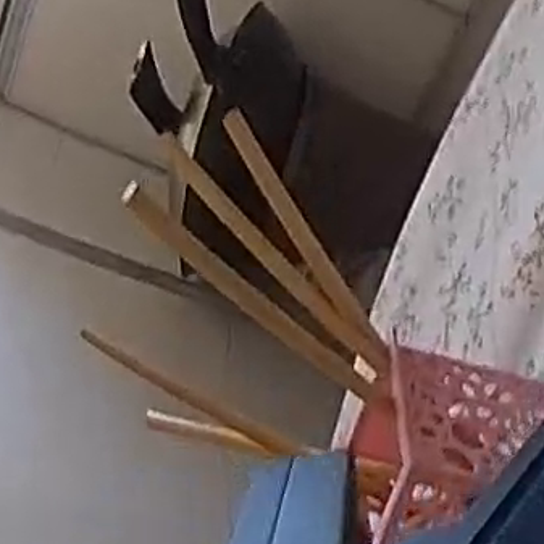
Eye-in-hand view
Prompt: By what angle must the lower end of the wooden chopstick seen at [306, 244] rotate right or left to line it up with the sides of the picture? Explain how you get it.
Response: Ends: lower [393, 370]; upper [228, 112]
Result: turn it left by 33°

